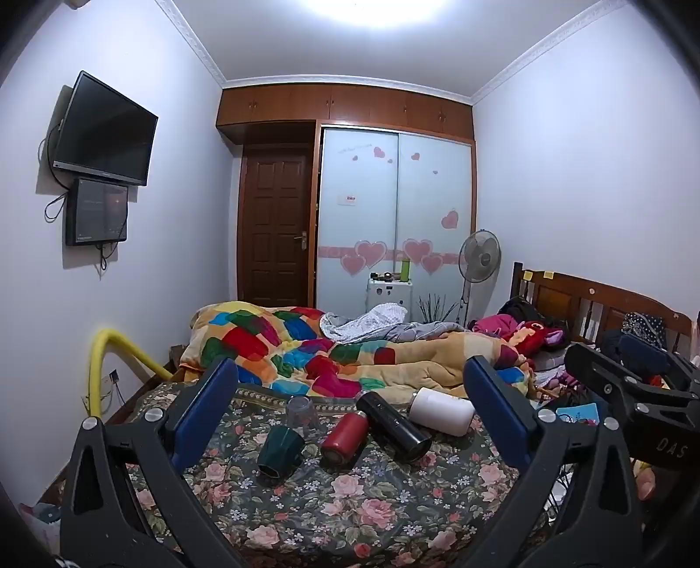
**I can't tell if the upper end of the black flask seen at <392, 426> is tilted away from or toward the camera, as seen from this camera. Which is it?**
away from the camera

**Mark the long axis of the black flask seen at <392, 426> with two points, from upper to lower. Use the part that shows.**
<364, 393> and <421, 458>

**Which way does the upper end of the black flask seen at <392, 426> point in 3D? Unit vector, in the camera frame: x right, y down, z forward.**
(-0.43, -0.27, 0.86)

